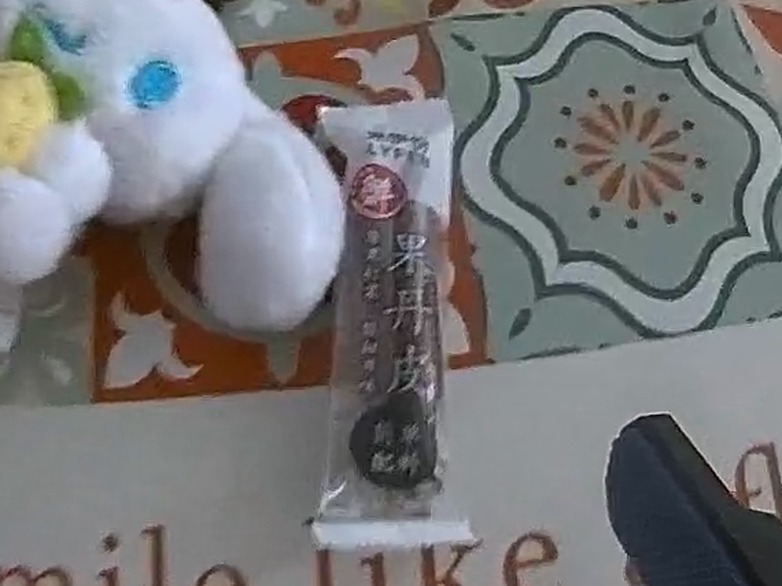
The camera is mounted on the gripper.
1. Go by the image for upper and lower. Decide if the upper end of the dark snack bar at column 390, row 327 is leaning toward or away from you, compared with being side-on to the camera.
away
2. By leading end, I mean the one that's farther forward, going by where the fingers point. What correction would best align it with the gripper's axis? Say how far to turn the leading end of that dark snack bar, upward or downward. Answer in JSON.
{"turn": "down", "degrees": 47}
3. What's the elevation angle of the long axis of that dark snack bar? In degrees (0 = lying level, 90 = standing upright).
1 degree
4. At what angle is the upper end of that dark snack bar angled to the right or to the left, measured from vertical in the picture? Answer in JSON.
{"direction": "right", "degrees": 3}
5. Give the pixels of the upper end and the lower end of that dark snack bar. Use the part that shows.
column 398, row 99 and column 376, row 553
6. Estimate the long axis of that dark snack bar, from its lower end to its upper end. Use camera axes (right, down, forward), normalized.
x=0.04, y=-0.93, z=0.37
